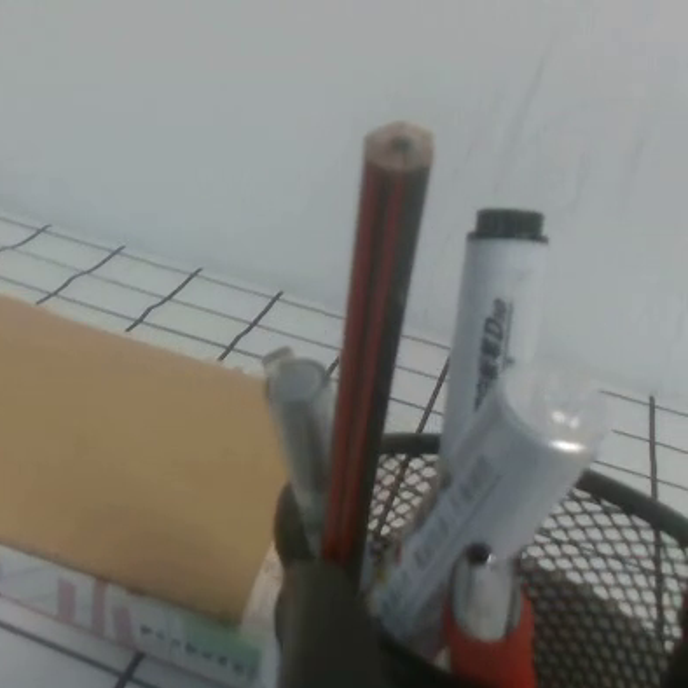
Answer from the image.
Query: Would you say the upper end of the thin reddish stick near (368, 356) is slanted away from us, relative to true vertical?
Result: no
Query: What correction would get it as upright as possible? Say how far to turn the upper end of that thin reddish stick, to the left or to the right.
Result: turn it to the right by 6 degrees
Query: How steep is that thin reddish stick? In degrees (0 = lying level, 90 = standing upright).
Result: 67 degrees
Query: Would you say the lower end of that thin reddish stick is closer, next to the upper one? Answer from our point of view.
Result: no
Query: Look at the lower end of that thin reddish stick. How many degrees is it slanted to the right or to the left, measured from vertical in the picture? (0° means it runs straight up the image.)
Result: to the left by 8 degrees
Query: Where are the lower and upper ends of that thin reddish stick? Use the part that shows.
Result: (337, 577) and (402, 124)
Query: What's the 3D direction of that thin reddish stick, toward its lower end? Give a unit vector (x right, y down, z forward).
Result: x=-0.08, y=0.73, z=0.68
